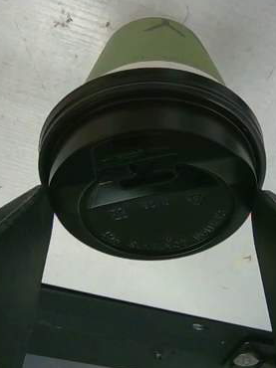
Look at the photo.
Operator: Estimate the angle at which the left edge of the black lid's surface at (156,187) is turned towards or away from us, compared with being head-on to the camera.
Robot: towards by 2 deg
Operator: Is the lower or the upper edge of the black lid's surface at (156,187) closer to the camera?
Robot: upper
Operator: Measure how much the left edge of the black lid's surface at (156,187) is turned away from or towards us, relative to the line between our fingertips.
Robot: towards by 2 deg
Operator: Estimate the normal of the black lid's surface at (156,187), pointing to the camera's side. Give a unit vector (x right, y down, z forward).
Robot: [-0.01, 0.74, -0.67]
